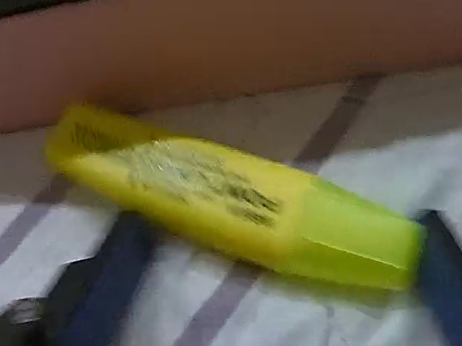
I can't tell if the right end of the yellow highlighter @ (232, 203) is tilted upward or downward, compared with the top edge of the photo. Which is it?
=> Down
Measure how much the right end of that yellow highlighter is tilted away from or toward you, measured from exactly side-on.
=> Toward by 15°
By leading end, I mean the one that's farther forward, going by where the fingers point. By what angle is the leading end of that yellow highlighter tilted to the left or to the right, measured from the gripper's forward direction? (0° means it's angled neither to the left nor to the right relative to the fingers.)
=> Left by 73°
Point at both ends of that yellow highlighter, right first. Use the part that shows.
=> (418, 265) and (52, 128)
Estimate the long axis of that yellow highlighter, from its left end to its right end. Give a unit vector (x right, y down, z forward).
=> [0.91, 0.33, -0.25]
